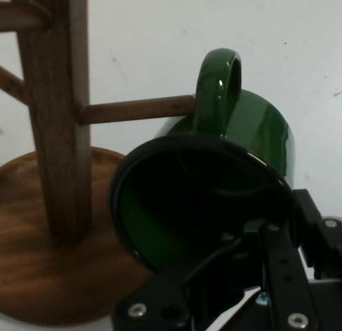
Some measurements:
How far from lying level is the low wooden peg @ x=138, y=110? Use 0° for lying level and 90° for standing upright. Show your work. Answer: Ends: right x=195, y=104; left x=79, y=115
Axis, left to right (right, down, forward): (0.92, -0.05, -0.39)
Up: (0.19, -0.60, -0.78)
Result: 31°
